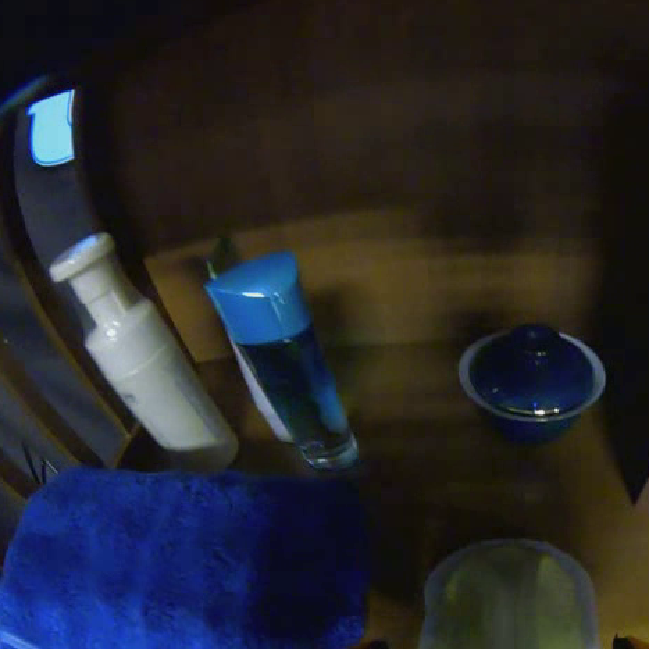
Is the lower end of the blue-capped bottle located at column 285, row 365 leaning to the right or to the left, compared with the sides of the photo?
right
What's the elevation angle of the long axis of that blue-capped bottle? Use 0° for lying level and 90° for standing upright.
87°
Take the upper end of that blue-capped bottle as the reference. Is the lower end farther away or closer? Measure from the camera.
farther away
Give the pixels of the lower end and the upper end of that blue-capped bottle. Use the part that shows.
column 333, row 473 and column 246, row 256
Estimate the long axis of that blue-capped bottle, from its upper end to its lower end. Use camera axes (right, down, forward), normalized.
(0.22, 0.83, 0.51)
